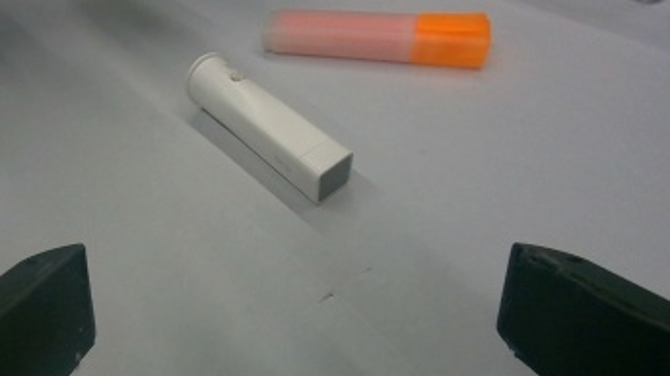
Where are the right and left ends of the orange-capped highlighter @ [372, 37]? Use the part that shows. [491, 40] and [264, 34]
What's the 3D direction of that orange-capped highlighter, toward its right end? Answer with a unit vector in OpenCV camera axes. (0.99, 0.13, -0.10)
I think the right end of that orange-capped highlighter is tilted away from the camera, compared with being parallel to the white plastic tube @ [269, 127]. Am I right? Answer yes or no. yes
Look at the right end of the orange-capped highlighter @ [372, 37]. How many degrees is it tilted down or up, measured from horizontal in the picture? 2° down
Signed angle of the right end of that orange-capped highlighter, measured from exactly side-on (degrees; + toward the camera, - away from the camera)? 3
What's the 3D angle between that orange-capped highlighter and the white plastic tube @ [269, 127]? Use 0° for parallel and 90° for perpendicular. 34°
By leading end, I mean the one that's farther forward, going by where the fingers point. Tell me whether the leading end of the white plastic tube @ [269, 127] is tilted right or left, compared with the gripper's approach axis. left
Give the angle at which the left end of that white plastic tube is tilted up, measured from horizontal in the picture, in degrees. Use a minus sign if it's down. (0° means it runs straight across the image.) 38
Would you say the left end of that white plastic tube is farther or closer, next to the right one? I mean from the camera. farther
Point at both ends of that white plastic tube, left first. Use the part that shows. [191, 66] and [344, 184]
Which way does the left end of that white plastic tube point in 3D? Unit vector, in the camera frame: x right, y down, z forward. (-0.73, -0.58, 0.37)
